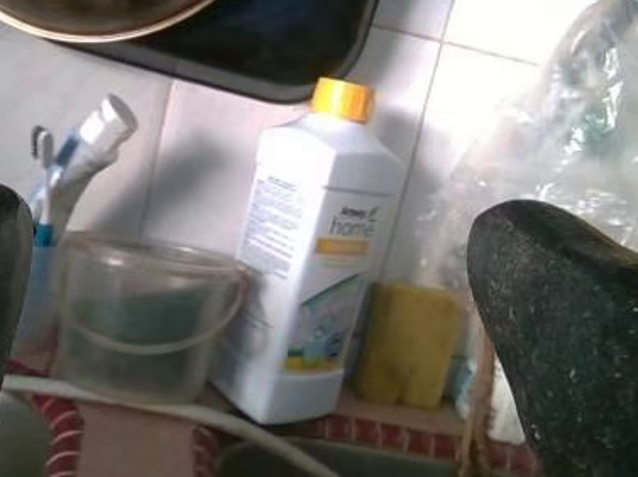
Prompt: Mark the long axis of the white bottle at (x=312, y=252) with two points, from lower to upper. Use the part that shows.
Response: (x=269, y=425) and (x=354, y=84)

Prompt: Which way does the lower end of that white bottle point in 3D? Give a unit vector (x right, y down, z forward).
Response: x=-0.24, y=0.96, z=0.15

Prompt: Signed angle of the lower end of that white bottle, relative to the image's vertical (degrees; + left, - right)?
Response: 14

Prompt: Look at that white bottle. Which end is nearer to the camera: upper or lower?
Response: the upper end

